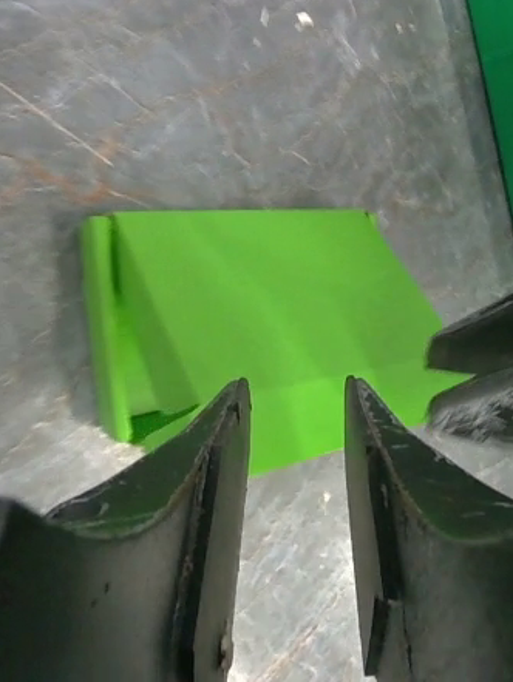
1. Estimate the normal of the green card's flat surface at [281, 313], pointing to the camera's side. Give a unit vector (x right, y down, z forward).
[0.35, -0.59, -0.72]
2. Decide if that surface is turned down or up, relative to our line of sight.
Up.
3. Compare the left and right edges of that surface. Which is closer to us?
The left edge.
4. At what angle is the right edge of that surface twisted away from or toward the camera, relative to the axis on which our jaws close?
24° away from the camera.
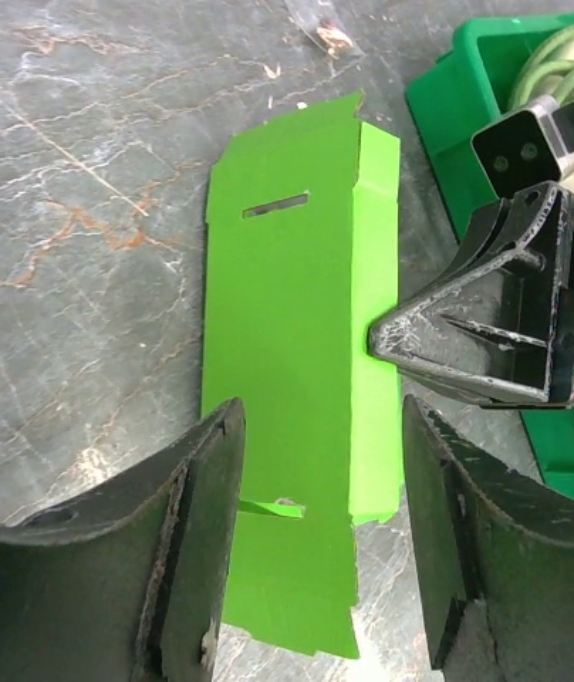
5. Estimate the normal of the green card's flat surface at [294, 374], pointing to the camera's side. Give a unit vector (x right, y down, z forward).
[-0.62, -0.13, -0.78]
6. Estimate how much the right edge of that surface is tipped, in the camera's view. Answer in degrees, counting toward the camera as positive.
38
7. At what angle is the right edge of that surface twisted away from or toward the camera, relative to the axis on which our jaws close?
34° toward the camera.
